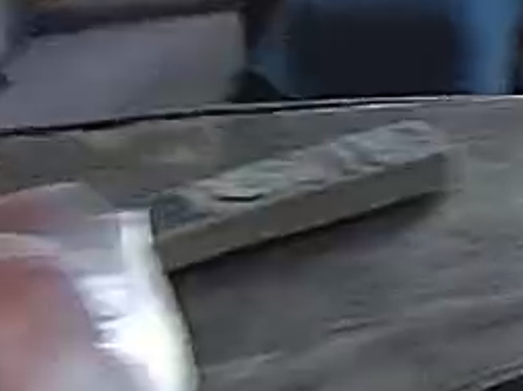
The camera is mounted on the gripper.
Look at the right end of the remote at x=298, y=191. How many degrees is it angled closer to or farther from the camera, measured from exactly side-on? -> 17 deg farther
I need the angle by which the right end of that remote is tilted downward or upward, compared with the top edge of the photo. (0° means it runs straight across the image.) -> 17 deg up
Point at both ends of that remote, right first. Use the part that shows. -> x=448, y=149 and x=151, y=238
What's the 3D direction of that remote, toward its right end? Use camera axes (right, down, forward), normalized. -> x=0.94, y=-0.23, z=0.26
